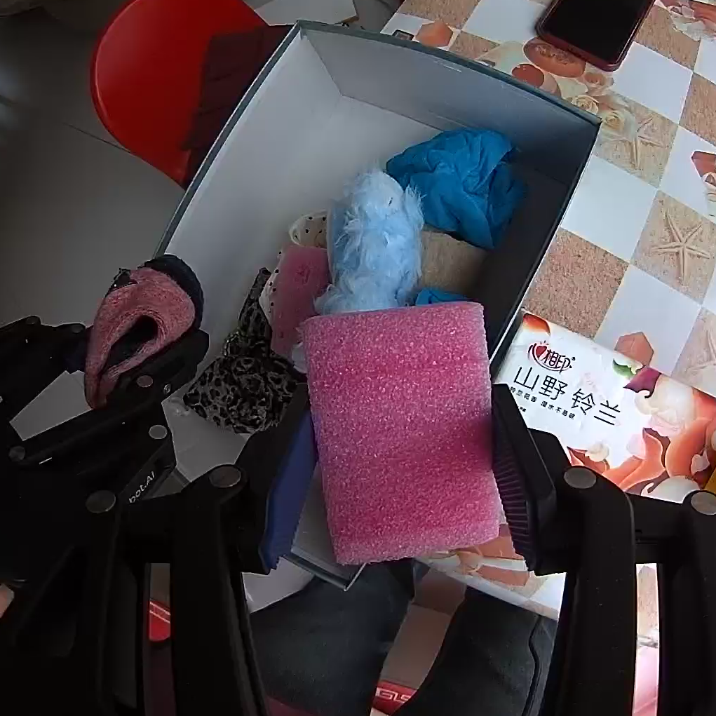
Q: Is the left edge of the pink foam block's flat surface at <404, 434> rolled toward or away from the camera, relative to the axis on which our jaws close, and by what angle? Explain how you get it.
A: Normal (right, down, forward): [-0.08, 0.07, -0.99]
Line between the fingertips: [0.99, 0.01, -0.10]
Result: 1 degree toward
